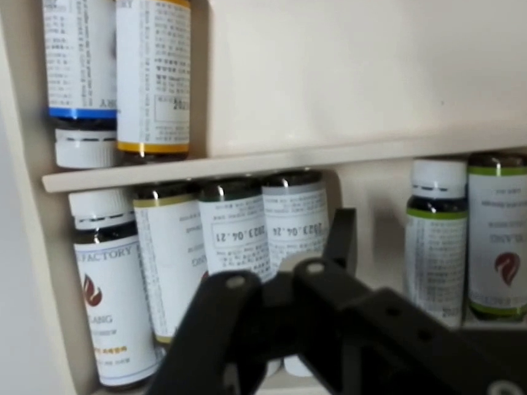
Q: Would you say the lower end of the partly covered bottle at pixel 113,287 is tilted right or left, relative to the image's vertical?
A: right
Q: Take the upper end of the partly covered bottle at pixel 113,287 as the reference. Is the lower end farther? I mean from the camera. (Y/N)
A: Y
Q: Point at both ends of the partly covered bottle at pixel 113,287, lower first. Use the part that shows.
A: 127,389 and 99,190
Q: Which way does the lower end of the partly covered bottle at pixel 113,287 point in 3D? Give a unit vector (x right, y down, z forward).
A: x=0.12, y=0.99, z=0.09
